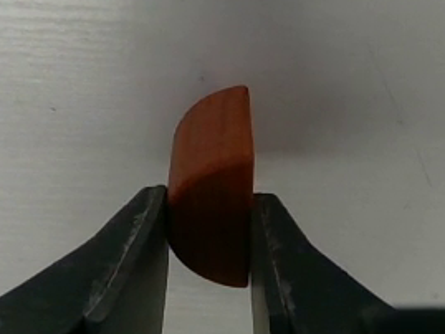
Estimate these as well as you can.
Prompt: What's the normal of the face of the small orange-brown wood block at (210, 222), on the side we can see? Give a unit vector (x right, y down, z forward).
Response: (0.02, 0.50, -0.86)

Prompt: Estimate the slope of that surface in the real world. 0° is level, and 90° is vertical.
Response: 3 degrees.

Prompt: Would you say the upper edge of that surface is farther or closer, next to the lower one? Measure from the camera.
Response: Closer.

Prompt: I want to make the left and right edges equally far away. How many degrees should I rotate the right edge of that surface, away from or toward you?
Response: 0 degrees.

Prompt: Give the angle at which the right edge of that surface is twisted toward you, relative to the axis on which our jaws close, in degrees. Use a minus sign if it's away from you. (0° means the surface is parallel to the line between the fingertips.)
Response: -2

